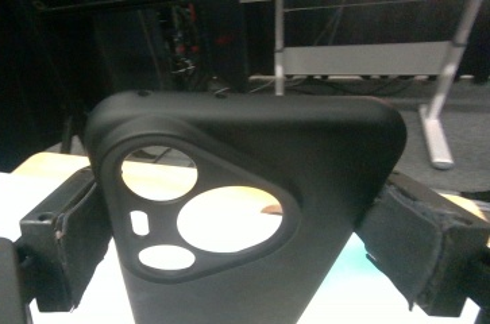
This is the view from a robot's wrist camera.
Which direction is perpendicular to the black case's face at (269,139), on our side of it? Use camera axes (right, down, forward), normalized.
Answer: (0.15, 0.52, -0.84)
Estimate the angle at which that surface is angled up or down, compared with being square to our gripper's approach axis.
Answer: 13° down
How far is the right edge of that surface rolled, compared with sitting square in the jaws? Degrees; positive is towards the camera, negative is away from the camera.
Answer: -2
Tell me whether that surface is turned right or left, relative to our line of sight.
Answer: Right
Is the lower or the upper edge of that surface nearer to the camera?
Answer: The upper edge
